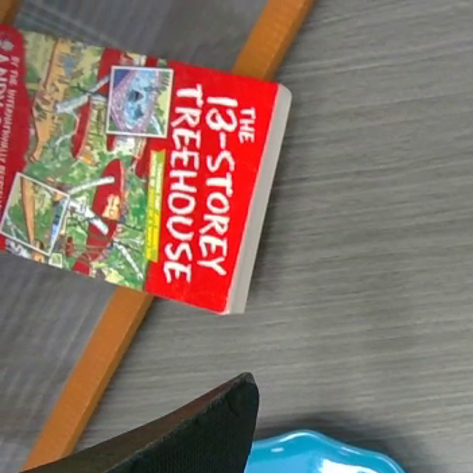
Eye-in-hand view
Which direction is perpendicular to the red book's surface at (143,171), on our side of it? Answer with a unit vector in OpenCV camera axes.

x=-0.49, y=-0.13, z=-0.86

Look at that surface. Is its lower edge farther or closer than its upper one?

Closer.

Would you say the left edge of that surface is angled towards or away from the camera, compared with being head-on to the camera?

Away from the camera.

